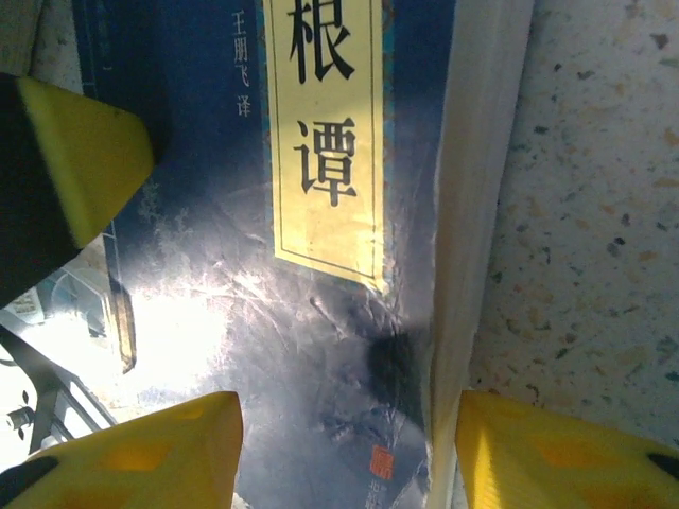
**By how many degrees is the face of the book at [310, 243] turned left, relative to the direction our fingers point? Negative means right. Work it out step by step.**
Normal (right, down, forward): [-0.55, 0.28, -0.79]
Fingers: [0.01, -0.43, 0.90]
Result: 33

